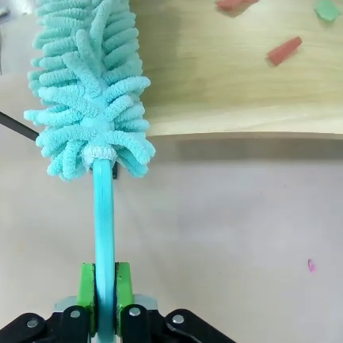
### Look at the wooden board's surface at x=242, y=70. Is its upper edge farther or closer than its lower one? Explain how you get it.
Normal (right, down, forward): x=-0.09, y=-0.19, z=-0.98
Result: Farther

